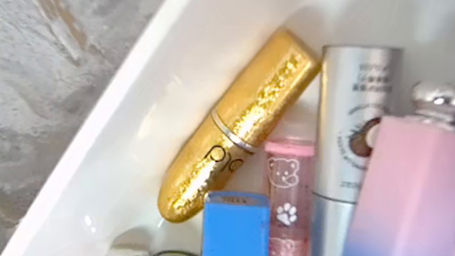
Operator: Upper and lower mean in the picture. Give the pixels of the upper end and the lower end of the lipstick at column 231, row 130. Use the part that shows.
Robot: column 305, row 44 and column 160, row 213
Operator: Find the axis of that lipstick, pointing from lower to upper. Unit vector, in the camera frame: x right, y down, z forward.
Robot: [0.63, -0.70, -0.33]
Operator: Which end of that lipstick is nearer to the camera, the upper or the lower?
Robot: Upper
